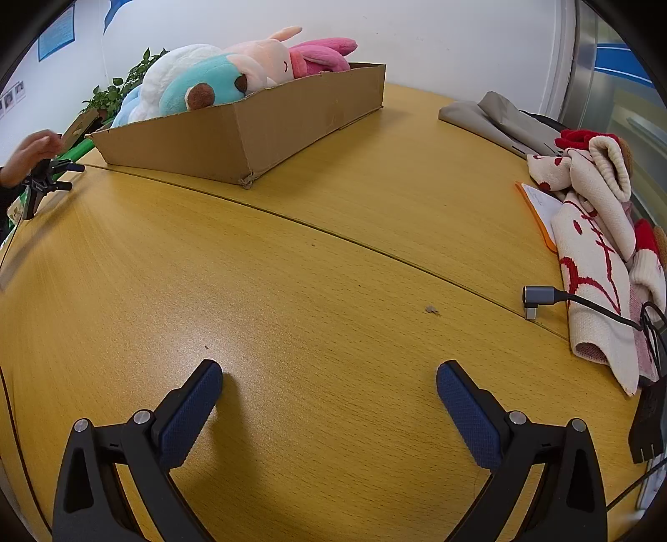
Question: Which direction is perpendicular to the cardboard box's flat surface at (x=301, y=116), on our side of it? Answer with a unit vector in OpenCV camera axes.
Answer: (0.87, 0.38, -0.32)

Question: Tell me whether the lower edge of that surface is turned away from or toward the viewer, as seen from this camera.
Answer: away from the viewer

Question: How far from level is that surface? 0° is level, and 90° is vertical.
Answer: 89 degrees

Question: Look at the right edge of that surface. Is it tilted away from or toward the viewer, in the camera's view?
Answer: away from the viewer

